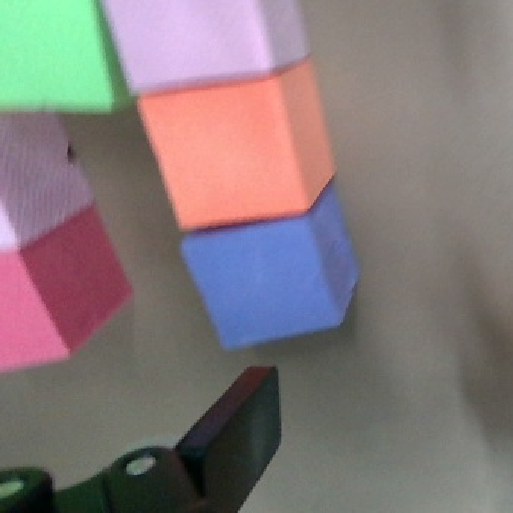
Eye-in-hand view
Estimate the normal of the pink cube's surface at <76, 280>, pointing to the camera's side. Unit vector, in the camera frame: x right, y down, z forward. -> [0.91, -0.18, -0.37]
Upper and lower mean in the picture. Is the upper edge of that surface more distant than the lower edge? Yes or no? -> yes
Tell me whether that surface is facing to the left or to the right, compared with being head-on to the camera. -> right
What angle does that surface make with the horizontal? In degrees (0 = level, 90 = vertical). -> 88 degrees
